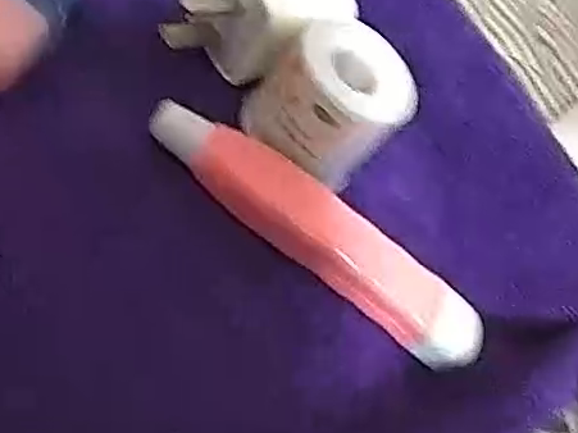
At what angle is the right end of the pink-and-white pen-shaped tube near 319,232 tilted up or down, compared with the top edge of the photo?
38 degrees down.

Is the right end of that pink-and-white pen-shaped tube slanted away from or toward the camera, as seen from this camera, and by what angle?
13 degrees away from the camera.

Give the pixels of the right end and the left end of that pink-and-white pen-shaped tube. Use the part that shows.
474,360 and 154,113

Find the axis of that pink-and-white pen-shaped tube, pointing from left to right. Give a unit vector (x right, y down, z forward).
(0.80, 0.57, 0.17)

